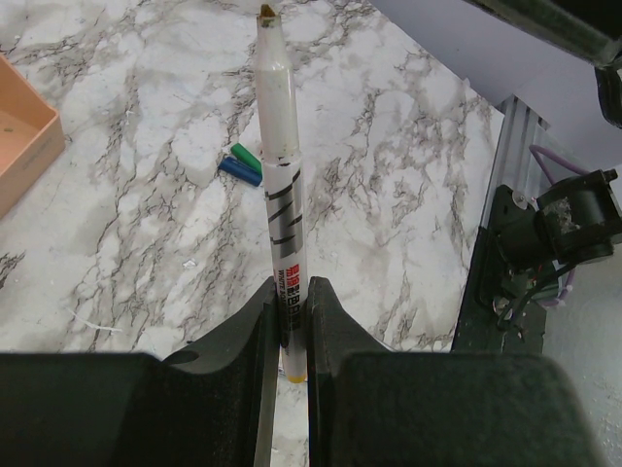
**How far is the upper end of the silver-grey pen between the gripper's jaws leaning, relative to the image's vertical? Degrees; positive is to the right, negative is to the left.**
-5

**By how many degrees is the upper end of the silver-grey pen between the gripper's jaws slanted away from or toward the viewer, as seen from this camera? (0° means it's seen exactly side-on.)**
41 deg toward the viewer

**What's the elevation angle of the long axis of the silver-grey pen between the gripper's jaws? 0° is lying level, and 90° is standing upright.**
51 deg

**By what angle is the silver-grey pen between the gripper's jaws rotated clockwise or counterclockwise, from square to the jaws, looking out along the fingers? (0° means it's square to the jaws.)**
1 deg counterclockwise

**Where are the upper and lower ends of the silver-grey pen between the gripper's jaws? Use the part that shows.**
(x=268, y=4) and (x=298, y=383)

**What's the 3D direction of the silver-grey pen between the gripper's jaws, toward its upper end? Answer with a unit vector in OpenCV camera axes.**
x=-0.03, y=-0.80, z=-0.60

